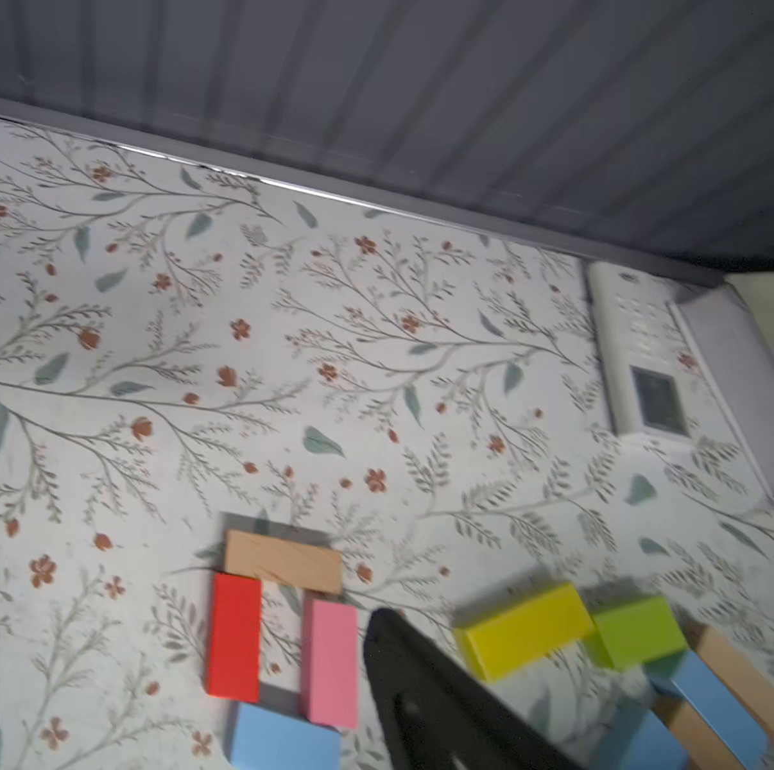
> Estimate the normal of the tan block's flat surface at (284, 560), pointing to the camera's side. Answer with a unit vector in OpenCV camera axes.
x=0.54, y=-0.37, z=-0.76
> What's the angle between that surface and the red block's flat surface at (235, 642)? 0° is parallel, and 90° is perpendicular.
1°
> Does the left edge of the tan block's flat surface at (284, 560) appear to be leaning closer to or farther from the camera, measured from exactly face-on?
closer to the camera
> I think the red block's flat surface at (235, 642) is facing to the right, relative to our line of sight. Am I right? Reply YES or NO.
YES
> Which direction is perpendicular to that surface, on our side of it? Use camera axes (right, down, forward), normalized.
x=0.55, y=-0.34, z=-0.76
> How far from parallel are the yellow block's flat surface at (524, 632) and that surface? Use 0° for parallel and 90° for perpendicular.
1°
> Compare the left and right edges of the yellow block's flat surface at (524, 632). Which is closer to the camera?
the left edge
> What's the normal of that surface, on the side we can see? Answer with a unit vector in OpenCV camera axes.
x=0.55, y=-0.32, z=-0.77
